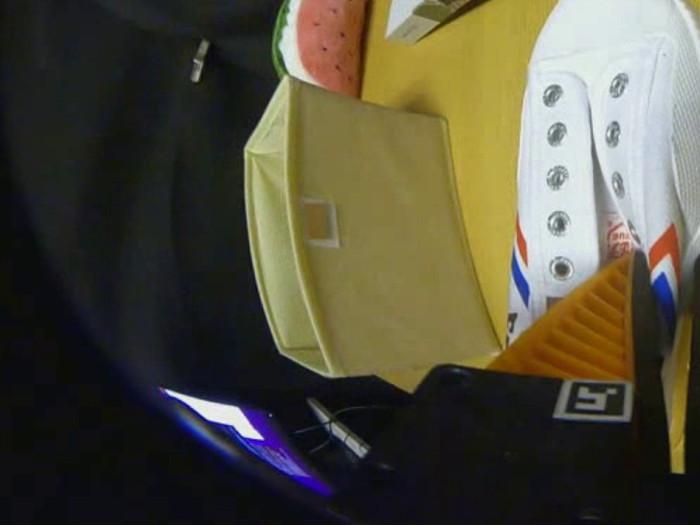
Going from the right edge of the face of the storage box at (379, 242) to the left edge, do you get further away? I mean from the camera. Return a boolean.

False

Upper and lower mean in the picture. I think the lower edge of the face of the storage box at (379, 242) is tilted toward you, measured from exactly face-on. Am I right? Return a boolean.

True

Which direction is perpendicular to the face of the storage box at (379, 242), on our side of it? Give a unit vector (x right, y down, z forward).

[0.40, -0.11, -0.91]

